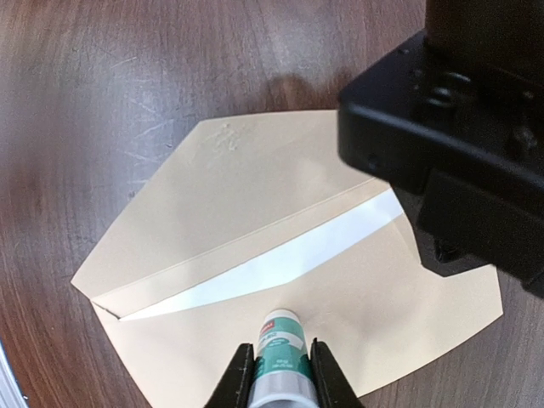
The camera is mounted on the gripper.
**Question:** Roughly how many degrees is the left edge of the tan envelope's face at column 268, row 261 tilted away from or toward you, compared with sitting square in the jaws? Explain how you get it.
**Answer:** Normal (right, down, forward): x=-0.04, y=0.04, z=-1.00
Line between the fingertips: x=1.00, y=-0.02, z=-0.03
Result: 1° away

